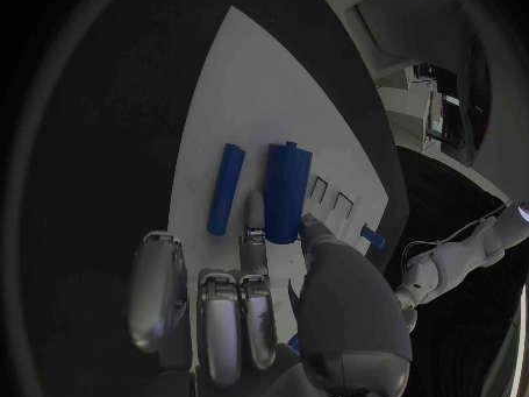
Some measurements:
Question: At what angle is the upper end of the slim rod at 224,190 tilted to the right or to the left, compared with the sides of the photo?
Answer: Right by 14 deg

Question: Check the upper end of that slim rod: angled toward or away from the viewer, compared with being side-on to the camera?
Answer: Toward

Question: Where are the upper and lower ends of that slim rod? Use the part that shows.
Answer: 236,145 and 214,235

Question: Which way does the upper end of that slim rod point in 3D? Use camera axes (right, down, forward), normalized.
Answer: (0.35, -0.93, -0.11)

